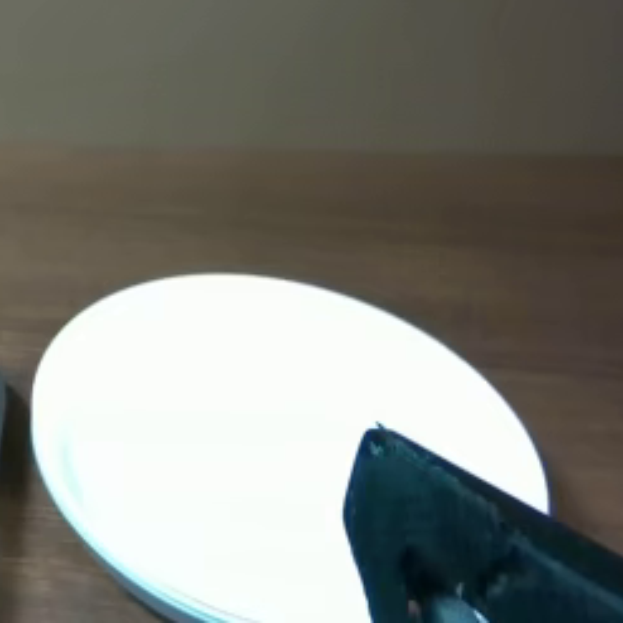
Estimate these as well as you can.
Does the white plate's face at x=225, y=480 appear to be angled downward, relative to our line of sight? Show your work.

Normal (right, down, forward): (0.17, -0.81, -0.56)
Result: no

